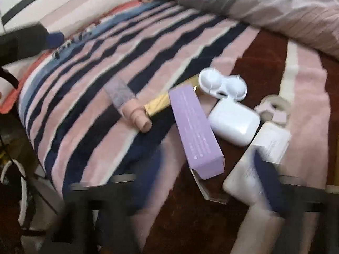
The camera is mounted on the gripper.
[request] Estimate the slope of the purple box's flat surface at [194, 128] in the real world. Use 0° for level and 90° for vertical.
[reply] 7°
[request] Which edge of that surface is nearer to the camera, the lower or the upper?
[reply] lower
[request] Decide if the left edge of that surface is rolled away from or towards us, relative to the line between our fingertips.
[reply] away
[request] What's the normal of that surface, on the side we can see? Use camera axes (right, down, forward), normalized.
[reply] (-0.30, -0.56, -0.77)
